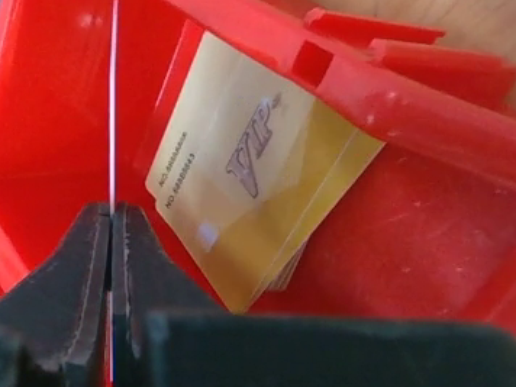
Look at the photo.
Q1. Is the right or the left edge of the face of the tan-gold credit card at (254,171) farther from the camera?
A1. the left edge

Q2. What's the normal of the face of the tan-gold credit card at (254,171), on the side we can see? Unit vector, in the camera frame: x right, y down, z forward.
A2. (-0.67, 0.09, -0.74)

